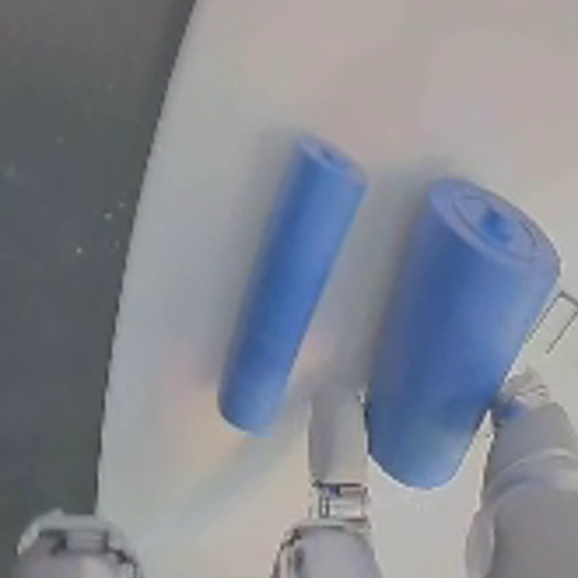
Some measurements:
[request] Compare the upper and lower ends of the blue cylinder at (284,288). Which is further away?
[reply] The lower end
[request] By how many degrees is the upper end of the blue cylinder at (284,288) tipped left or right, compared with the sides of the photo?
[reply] Right by 20 degrees
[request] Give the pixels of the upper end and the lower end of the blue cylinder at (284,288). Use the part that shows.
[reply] (339,151) and (237,427)
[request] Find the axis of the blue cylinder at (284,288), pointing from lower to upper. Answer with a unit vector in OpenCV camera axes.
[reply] x=0.38, y=-0.84, z=-0.40
